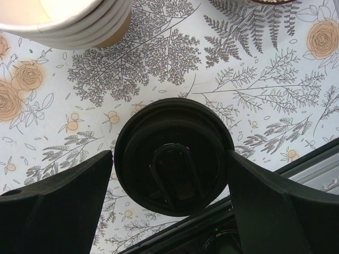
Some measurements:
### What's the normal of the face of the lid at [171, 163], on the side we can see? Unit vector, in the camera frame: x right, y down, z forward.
(0.00, 0.37, -0.93)

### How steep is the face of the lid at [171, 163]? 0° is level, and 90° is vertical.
10°

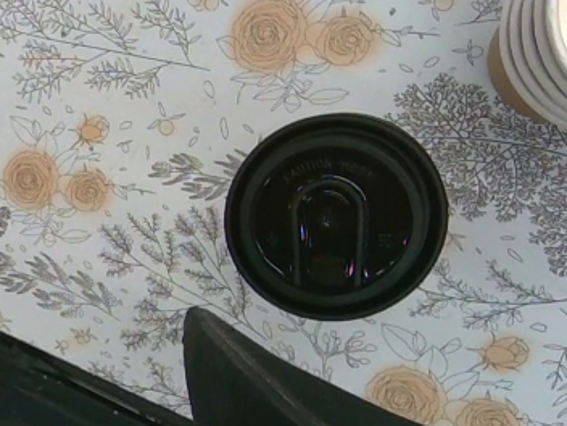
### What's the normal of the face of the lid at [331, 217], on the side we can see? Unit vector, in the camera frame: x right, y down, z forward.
(-0.10, 0.02, -1.00)

